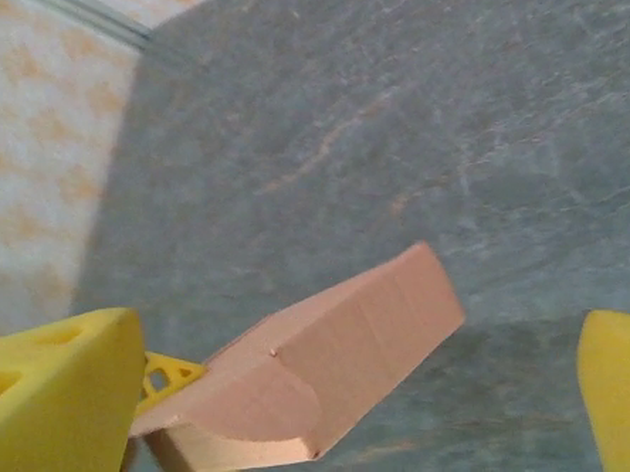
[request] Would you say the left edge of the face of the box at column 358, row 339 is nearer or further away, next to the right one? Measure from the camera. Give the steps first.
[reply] Normal (right, down, forward): x=0.57, y=-0.22, z=-0.79
Result: nearer
